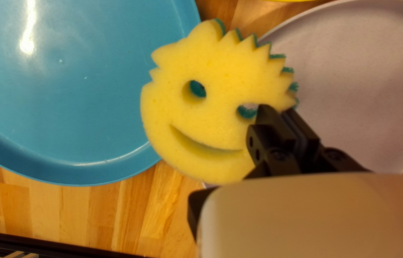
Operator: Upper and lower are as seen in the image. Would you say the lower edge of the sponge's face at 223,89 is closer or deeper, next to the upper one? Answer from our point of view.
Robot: Deeper
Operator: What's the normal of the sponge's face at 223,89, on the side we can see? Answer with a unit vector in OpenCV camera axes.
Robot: x=-0.16, y=0.37, z=-0.92
